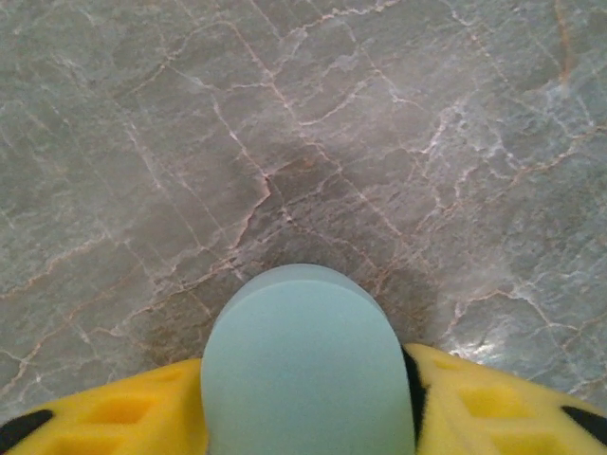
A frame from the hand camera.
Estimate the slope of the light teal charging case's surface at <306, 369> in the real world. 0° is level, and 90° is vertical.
7 degrees
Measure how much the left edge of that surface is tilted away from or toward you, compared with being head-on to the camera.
toward me by 2 degrees
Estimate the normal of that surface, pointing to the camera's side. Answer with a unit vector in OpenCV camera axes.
x=0.03, y=-0.01, z=-1.00
